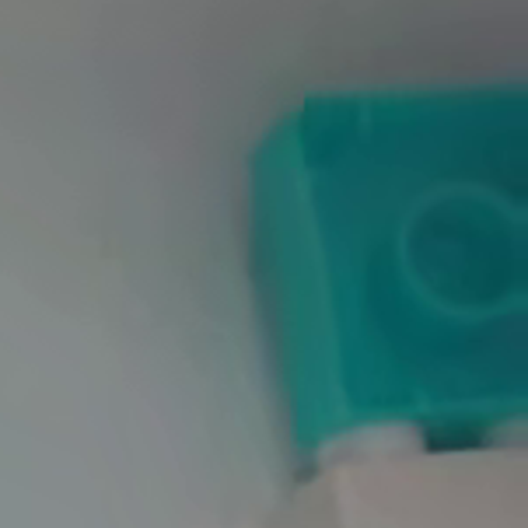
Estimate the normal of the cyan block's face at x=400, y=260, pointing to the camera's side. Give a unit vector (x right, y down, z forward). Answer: x=0.40, y=-0.37, z=-0.84
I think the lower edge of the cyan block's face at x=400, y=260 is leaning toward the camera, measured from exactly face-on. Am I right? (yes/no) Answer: Yes.
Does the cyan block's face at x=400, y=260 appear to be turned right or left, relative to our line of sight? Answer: Right.
